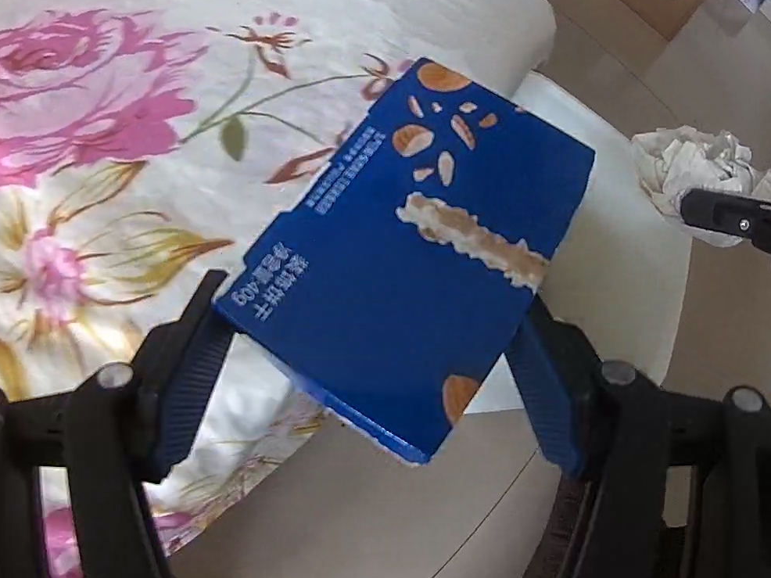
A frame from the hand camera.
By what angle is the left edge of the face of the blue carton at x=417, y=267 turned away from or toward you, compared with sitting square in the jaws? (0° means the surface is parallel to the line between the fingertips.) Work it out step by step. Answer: Normal (right, down, forward): [0.10, -0.31, -0.95]
Line between the fingertips: [1.00, 0.00, 0.06]
Result: Toward by 2 deg
